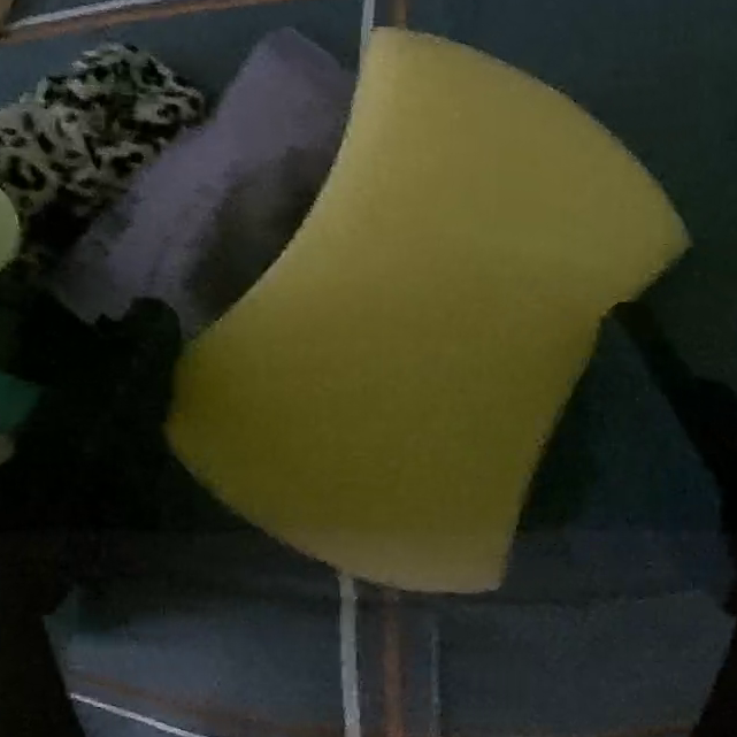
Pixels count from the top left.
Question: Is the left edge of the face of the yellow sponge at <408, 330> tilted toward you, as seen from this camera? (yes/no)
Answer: yes

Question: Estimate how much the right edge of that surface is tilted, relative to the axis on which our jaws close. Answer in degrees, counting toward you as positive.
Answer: -6

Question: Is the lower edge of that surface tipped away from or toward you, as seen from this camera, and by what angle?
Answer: 2 degrees away from me

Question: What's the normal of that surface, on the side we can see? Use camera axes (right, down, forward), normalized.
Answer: (0.10, 0.09, -0.99)

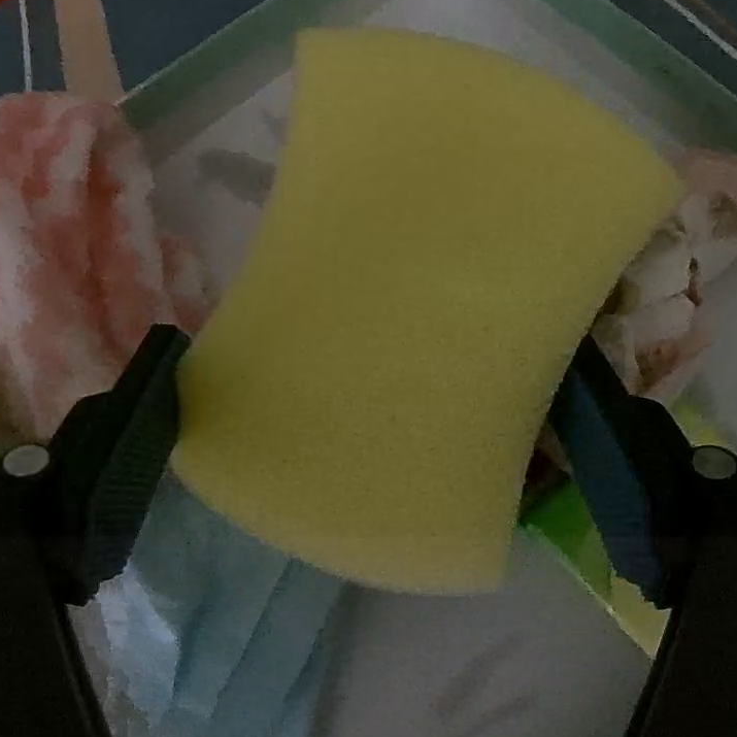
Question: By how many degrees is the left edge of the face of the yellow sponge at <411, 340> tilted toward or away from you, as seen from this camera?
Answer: 6 degrees away from me

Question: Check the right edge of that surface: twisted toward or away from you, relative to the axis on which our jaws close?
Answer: toward me

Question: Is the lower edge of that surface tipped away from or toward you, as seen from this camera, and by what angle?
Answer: 2 degrees away from me

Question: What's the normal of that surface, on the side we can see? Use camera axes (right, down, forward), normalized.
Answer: (-0.17, 0.07, -0.98)

